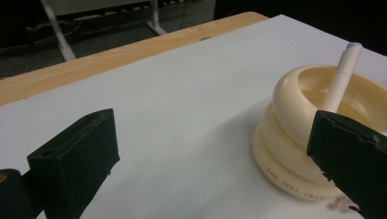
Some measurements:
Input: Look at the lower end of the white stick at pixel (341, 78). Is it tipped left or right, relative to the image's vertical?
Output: Left.
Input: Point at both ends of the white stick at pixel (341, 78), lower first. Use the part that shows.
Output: (328, 111) and (354, 42)
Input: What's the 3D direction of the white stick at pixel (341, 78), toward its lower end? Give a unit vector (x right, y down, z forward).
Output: [-0.31, 0.95, 0.08]
